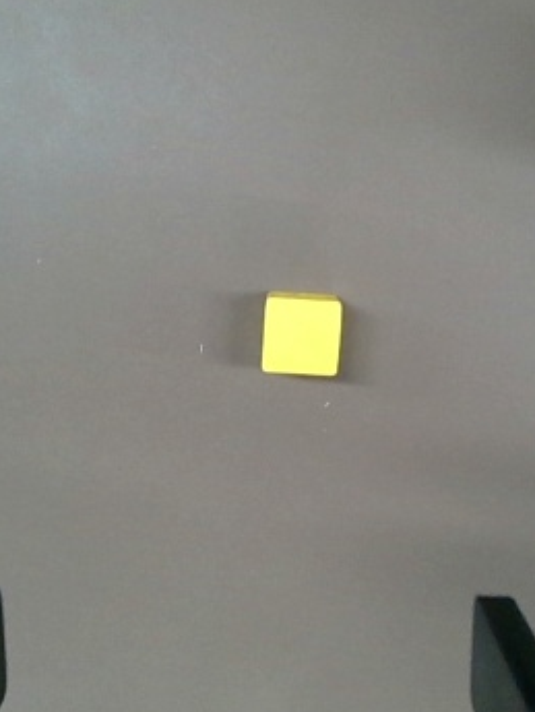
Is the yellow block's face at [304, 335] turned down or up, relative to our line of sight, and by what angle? 0°
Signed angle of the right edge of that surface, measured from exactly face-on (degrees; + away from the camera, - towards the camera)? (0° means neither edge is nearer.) 0
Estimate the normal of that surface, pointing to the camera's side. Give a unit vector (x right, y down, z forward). (-0.04, 0.02, -1.00)
